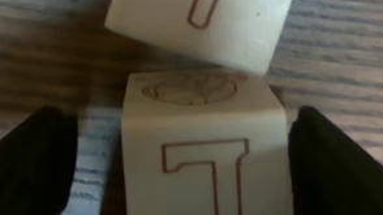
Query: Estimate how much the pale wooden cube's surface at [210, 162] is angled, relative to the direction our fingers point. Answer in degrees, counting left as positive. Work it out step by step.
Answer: Normal (right, down, forward): (0.08, 0.24, -0.97)
Fingers: (-0.04, -0.68, 0.73)
Result: -2
